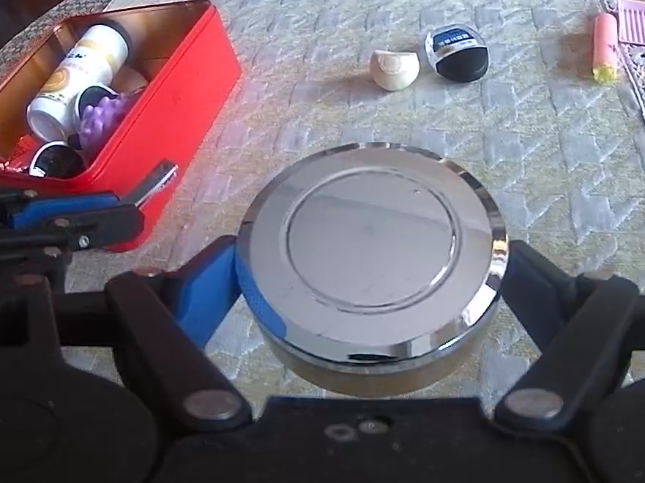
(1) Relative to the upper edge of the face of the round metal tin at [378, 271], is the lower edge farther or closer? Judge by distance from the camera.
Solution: closer
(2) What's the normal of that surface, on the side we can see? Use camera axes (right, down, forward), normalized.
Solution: [-0.17, -0.48, -0.86]
